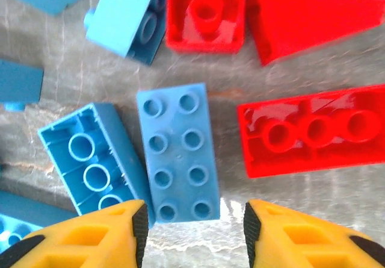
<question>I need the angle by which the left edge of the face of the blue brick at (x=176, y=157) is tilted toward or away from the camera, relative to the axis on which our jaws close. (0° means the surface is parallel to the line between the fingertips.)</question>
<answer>5 deg away from the camera</answer>
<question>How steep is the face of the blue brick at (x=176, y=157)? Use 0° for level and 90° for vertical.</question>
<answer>2 deg</answer>
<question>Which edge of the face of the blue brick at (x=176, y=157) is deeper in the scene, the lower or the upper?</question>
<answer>the lower edge</answer>
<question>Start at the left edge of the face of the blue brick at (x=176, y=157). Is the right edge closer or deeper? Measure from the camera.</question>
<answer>closer</answer>
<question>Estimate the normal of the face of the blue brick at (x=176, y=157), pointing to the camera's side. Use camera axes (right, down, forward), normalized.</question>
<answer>(-0.10, 0.17, -0.98)</answer>
